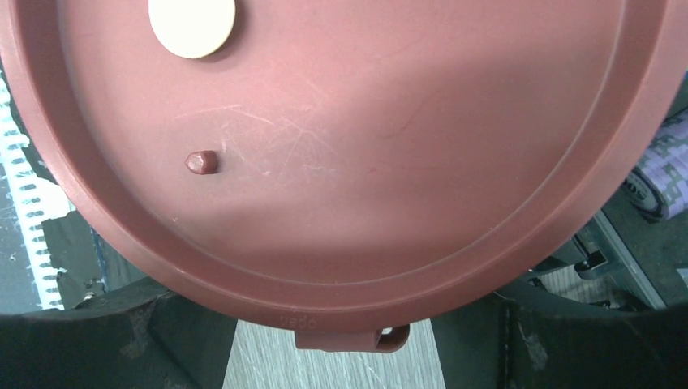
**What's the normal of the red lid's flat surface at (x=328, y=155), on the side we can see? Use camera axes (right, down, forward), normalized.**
(-0.13, 0.08, -0.99)

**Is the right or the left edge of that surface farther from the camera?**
left

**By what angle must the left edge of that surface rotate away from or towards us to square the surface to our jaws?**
turn it towards us by 8°

